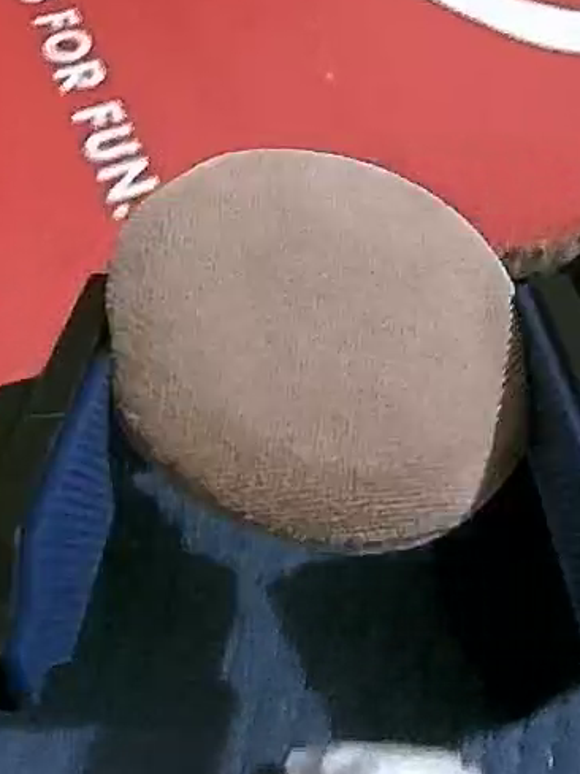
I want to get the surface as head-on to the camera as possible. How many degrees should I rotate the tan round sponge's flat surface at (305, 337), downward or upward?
turn it 35 deg down
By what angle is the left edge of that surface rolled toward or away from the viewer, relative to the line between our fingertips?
12 deg toward
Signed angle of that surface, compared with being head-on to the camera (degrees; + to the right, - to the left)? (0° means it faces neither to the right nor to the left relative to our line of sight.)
15
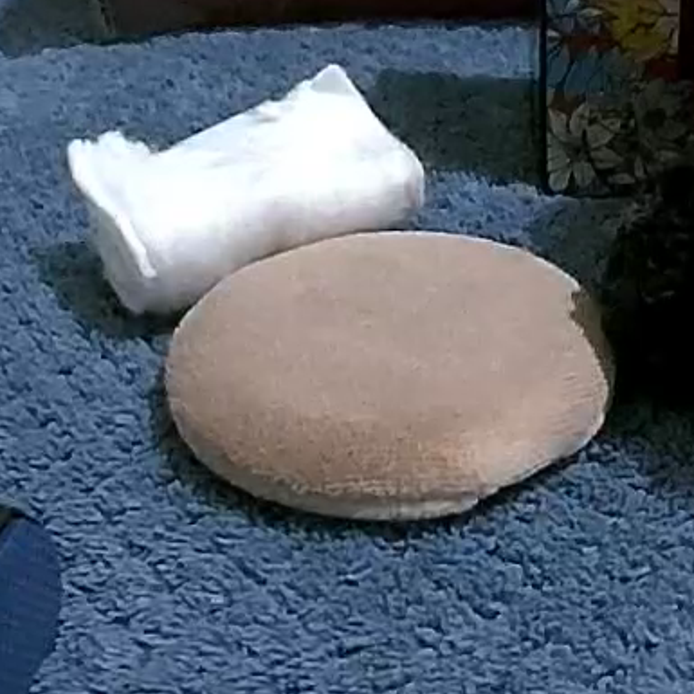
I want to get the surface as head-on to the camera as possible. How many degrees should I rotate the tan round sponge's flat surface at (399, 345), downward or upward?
turn it 56 deg down
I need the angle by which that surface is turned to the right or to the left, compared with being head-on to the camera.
3 deg left
